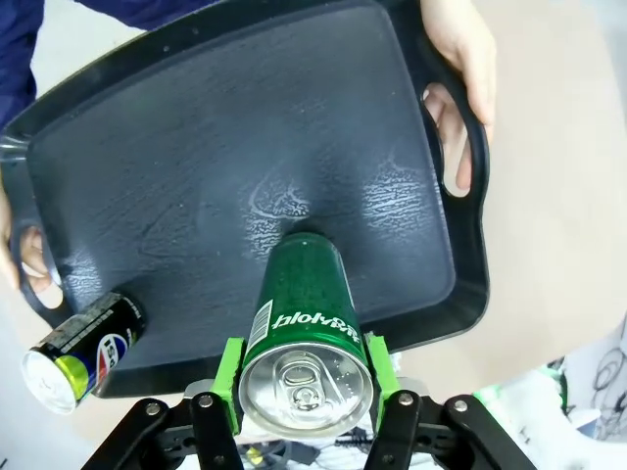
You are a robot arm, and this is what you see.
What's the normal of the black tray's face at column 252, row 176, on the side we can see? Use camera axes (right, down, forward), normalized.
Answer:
x=0.01, y=0.24, z=-0.97
